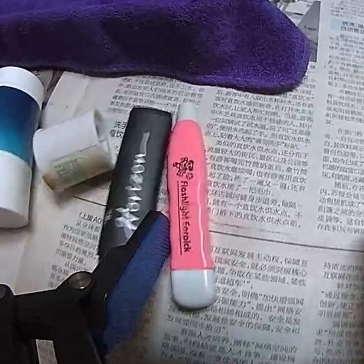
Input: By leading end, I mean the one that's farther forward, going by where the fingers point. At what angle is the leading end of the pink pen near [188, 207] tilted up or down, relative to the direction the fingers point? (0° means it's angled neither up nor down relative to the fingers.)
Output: 46° up.
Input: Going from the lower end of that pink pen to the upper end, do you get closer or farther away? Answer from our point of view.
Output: Farther away.
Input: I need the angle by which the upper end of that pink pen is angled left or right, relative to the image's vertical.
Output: 2° left.
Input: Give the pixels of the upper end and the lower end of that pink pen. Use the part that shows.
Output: [187, 104] and [195, 309]
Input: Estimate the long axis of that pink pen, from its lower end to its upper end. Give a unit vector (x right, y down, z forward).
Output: (-0.01, -0.93, 0.37)
